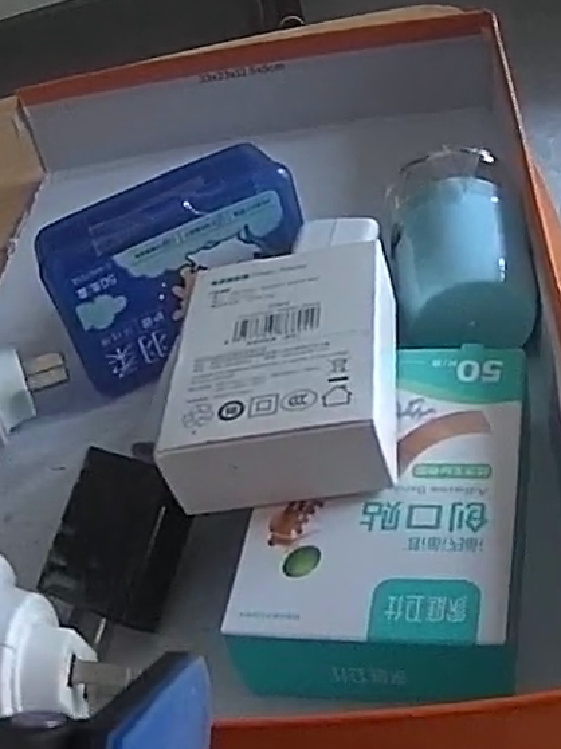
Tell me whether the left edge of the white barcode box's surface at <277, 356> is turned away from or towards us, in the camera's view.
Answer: away
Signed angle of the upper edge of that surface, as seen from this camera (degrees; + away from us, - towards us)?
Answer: 48
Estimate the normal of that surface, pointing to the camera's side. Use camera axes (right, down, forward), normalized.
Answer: [-0.28, -0.70, -0.66]
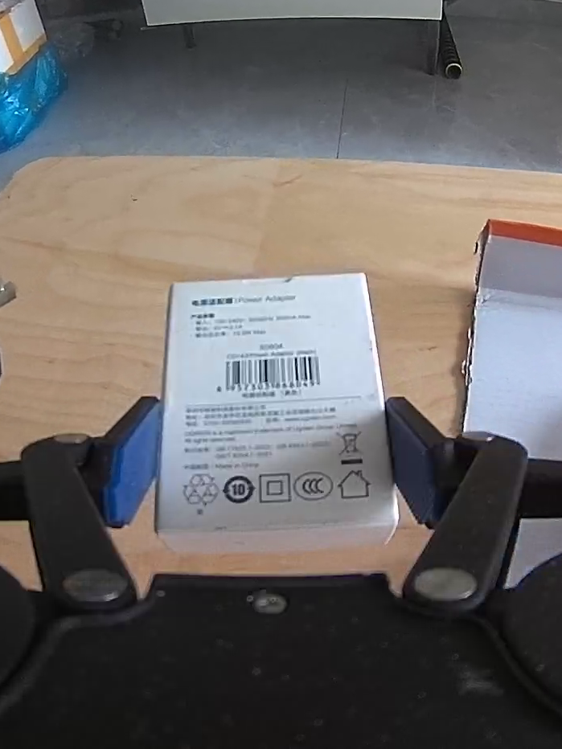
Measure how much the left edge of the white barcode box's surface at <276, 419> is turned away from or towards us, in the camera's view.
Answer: 3° away
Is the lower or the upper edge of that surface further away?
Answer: upper
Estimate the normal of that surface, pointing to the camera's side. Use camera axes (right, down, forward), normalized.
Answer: [-0.04, -0.52, -0.85]
